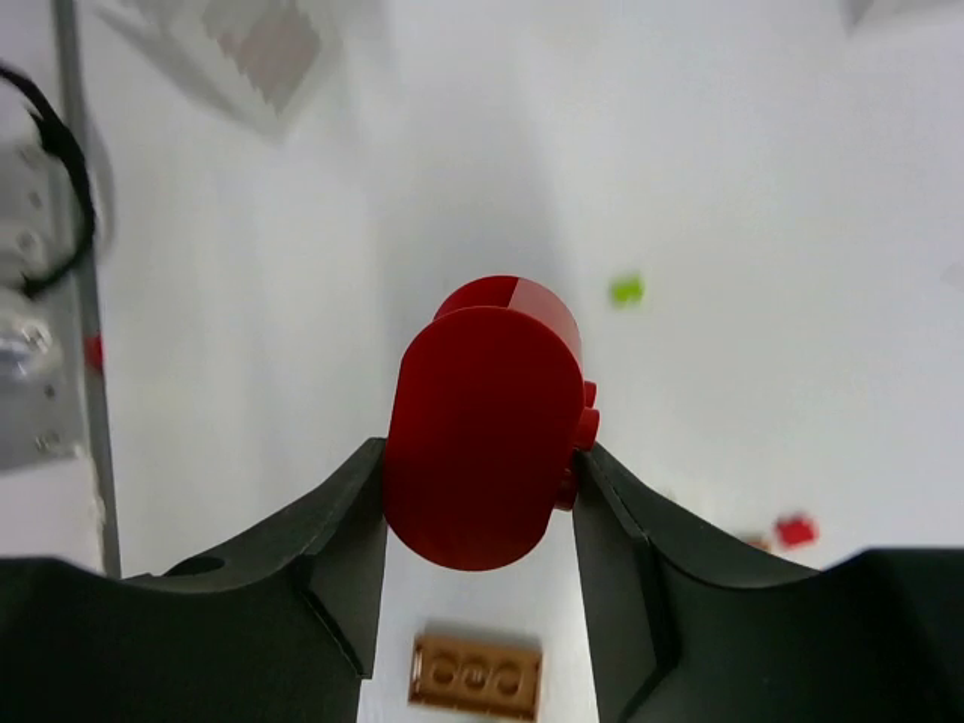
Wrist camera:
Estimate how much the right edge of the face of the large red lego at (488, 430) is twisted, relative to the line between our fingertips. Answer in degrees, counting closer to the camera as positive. 5
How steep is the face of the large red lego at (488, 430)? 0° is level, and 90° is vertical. 27 degrees
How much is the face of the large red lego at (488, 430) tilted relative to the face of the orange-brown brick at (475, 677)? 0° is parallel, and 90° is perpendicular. 32 degrees
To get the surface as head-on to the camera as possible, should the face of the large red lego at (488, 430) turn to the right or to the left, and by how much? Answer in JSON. {"turn": "right", "degrees": 5}
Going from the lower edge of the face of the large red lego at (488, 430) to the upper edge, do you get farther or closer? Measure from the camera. closer
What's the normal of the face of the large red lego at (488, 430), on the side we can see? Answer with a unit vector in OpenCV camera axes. [-0.10, 0.32, -0.94]
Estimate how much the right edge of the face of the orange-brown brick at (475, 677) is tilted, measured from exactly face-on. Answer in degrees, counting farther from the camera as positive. -8
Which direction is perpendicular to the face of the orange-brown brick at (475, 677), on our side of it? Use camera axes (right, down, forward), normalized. [-0.12, -0.24, -0.96]
